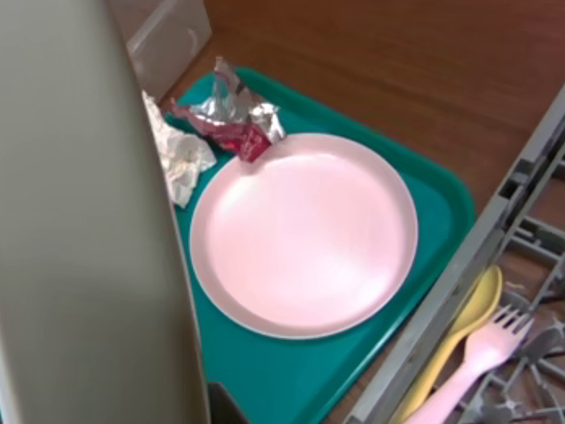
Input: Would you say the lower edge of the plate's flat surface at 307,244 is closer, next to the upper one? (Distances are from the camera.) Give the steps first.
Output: Normal (right, down, forward): x=-0.16, y=-0.43, z=-0.89
Result: yes
